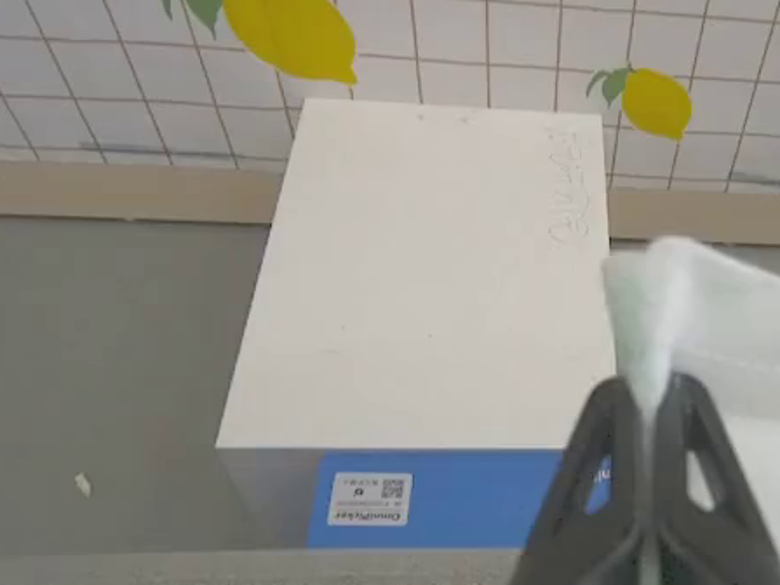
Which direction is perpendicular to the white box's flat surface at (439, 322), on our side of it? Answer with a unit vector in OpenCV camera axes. x=-0.11, y=-0.62, z=-0.77
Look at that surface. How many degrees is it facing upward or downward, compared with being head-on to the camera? up by 37 deg
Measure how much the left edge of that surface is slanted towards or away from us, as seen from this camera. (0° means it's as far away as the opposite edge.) away by 5 deg
